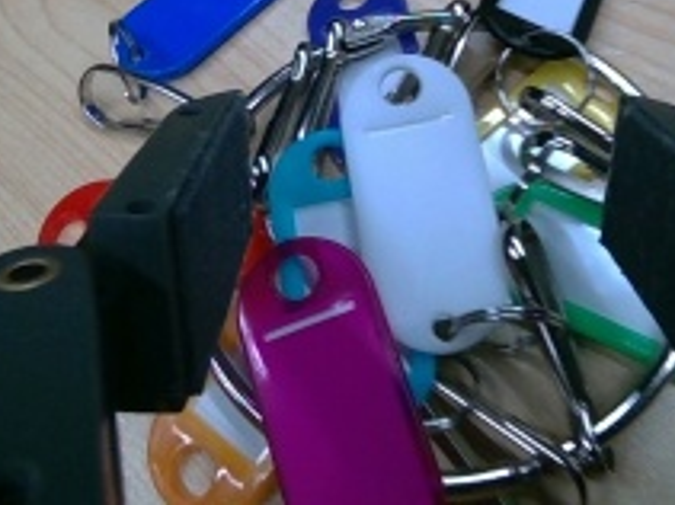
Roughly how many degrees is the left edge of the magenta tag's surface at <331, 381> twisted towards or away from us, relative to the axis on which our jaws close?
away by 5°

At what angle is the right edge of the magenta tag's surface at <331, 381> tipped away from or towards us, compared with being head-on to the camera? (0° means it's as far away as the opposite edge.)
towards by 8°

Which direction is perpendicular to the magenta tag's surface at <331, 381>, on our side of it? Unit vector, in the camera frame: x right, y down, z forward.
(-0.12, -0.29, -0.95)

